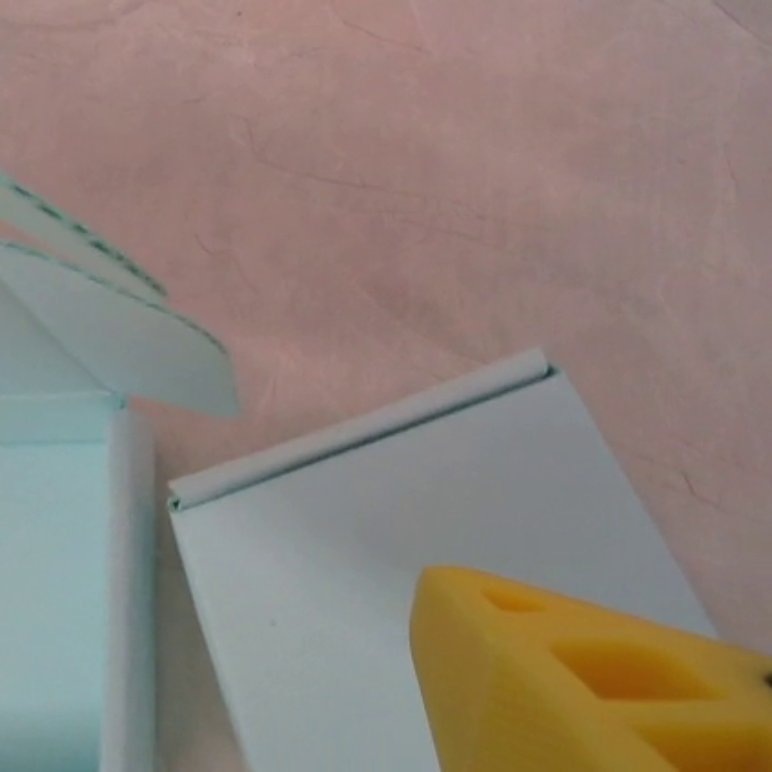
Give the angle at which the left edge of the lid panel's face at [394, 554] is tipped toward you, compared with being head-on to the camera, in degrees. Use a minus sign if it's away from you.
6
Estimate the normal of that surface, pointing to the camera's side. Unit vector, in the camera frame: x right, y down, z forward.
(0.09, -0.30, -0.95)
